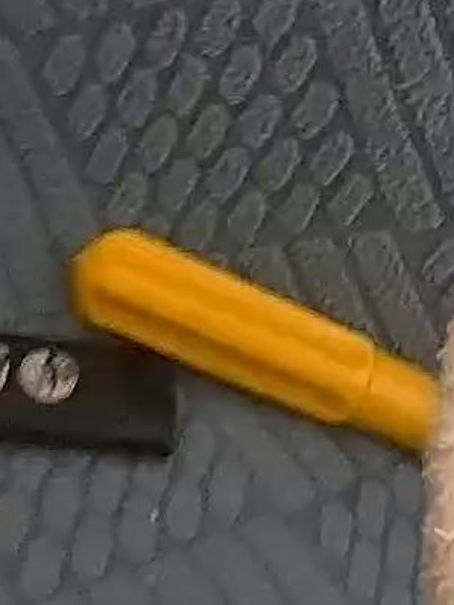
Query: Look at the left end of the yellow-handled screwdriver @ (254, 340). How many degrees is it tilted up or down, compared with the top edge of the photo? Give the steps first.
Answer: Ends: left (72, 260); right (438, 420)
Result: 24° up
